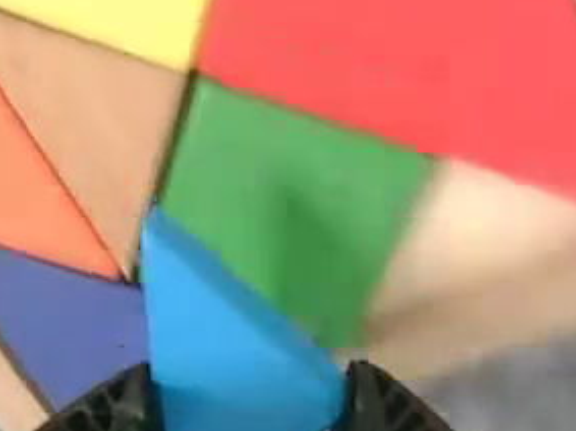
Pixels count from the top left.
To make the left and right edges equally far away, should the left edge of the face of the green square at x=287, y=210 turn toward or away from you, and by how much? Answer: Turn it away from me by 1°.
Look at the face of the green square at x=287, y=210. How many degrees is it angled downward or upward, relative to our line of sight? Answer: Down by 26°.
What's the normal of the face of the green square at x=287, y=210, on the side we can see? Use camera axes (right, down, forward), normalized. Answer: (0.02, 0.44, -0.90)
